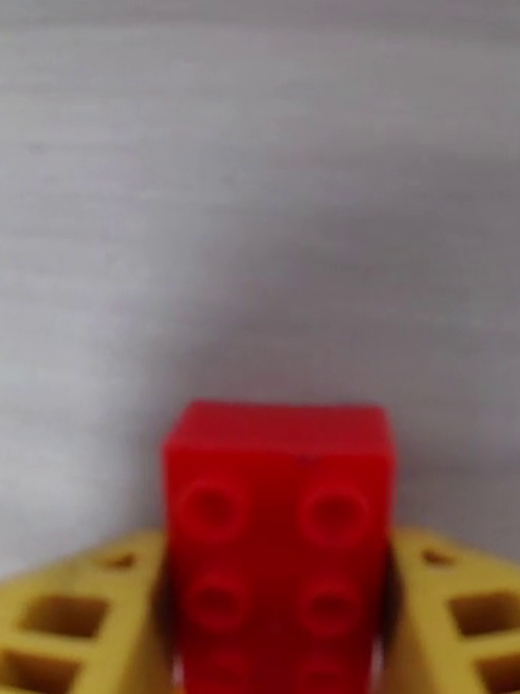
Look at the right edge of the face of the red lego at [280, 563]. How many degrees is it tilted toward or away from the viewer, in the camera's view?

0 degrees.

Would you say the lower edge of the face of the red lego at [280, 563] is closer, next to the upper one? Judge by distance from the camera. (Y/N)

N

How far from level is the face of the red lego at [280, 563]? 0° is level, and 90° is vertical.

7 degrees.

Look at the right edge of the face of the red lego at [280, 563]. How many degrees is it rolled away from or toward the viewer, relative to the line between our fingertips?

0 degrees.

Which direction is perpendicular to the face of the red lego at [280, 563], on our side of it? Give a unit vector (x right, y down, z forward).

(-0.03, 0.17, -0.99)

